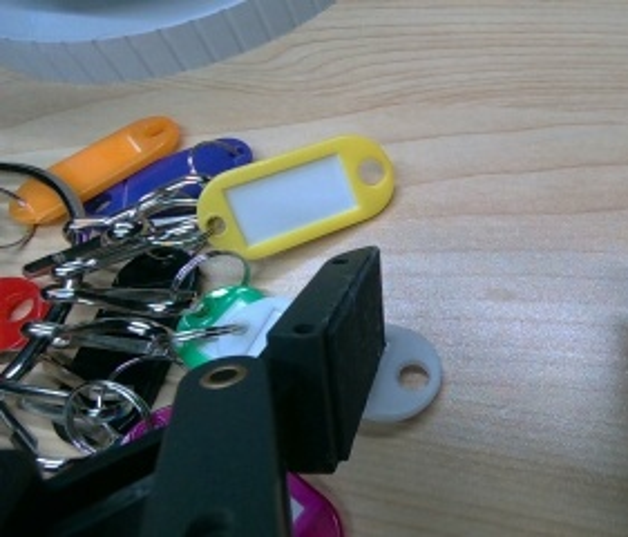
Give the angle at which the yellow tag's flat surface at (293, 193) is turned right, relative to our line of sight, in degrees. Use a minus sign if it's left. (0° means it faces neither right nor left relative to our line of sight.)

3

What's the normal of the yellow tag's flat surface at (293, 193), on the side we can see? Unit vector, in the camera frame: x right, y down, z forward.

[0.08, 0.12, -0.99]

